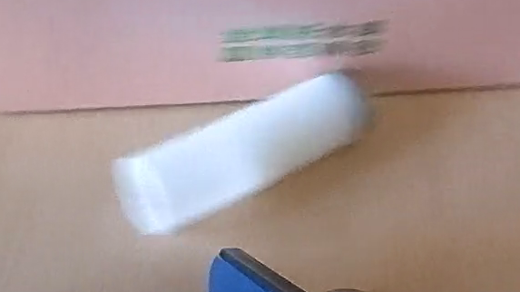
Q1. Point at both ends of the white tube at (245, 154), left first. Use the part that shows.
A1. (123, 210) and (364, 95)

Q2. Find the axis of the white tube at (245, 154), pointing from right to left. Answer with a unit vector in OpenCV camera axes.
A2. [-0.82, 0.38, -0.42]

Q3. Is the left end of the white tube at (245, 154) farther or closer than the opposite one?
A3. closer

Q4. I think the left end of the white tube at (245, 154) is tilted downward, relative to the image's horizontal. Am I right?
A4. yes

